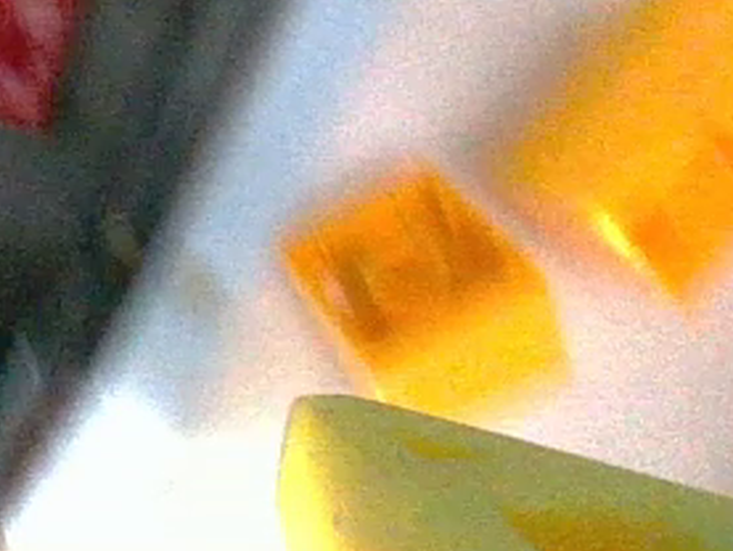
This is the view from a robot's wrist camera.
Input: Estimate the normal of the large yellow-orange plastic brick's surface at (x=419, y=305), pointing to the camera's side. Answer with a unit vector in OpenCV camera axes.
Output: [-0.17, -0.58, -0.79]
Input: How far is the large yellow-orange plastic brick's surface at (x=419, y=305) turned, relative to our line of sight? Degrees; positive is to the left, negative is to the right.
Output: 10
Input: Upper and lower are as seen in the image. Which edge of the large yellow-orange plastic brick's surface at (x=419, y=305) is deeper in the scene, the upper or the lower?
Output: The upper edge
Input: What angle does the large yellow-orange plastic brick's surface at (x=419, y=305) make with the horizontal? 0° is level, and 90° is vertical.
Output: 46°
